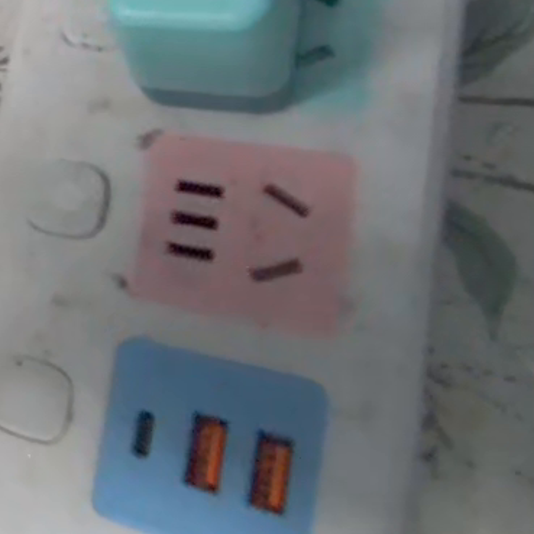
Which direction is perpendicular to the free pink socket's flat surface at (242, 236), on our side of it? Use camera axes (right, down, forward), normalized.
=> [-0.06, -0.22, -0.97]
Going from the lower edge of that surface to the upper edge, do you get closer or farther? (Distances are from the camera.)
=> farther
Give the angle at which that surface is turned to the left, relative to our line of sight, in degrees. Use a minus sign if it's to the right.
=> 4
